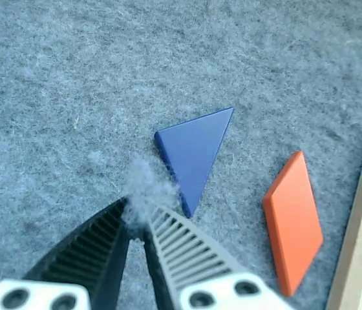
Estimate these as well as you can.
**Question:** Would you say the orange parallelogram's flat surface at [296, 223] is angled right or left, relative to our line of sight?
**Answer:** right

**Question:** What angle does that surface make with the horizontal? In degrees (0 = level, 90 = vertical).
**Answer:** 2°

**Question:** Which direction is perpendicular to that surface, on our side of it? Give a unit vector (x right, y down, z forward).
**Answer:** [0.26, -0.22, -0.94]

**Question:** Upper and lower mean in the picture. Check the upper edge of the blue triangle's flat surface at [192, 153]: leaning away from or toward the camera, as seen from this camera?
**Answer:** away from the camera

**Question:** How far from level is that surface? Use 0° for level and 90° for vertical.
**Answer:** 2°

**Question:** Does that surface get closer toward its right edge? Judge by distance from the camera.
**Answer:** no

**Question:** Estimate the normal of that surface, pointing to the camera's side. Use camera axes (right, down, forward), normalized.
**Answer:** [0.24, -0.21, -0.95]

